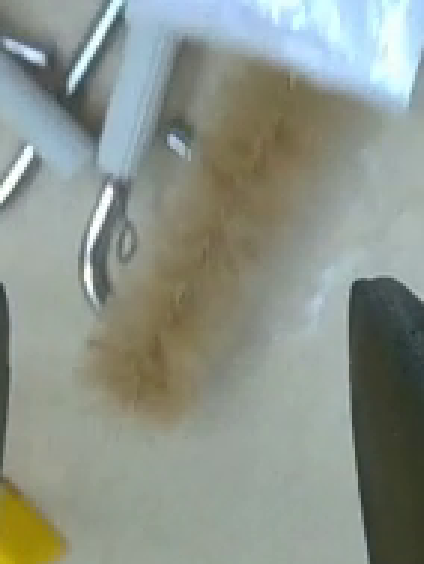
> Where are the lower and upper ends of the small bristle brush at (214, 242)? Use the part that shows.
(124, 407) and (304, 79)
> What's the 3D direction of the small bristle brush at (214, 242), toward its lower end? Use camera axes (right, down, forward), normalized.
x=-0.46, y=0.83, z=0.31
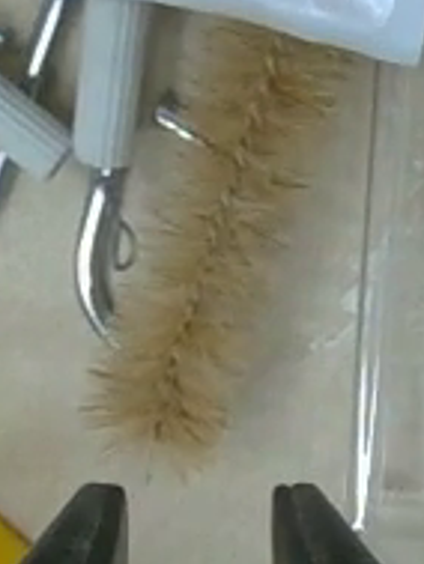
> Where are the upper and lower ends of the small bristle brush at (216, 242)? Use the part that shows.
(284, 31) and (149, 446)
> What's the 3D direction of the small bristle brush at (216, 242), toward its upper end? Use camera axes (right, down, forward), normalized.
x=0.30, y=-0.91, z=-0.28
